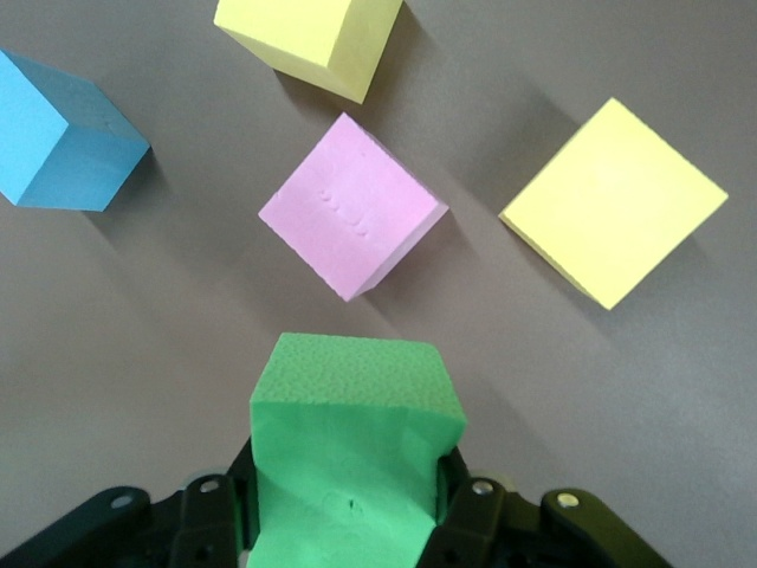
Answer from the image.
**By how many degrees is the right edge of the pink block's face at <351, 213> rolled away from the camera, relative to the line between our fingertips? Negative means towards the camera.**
-12

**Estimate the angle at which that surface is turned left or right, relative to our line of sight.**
16 deg left.

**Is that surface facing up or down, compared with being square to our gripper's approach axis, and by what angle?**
2 deg down.

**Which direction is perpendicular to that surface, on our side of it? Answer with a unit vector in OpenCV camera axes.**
x=-0.21, y=0.11, z=-0.97

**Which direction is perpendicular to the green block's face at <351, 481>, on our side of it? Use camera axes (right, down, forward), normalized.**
x=0.05, y=0.19, z=-0.98

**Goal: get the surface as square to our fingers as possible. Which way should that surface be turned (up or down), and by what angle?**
Turn it 6 deg up.

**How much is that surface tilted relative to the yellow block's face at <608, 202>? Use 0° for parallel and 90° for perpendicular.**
16 deg.

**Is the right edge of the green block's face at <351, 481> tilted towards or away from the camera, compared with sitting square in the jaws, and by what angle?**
3 deg away.

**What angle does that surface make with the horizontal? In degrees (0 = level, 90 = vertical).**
16 deg.

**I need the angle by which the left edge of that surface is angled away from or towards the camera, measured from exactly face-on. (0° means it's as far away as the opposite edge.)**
0 deg.

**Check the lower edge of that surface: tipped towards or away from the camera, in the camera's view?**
Away.

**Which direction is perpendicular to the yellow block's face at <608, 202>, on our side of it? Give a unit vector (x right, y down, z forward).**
x=-0.22, y=0.12, z=-0.97

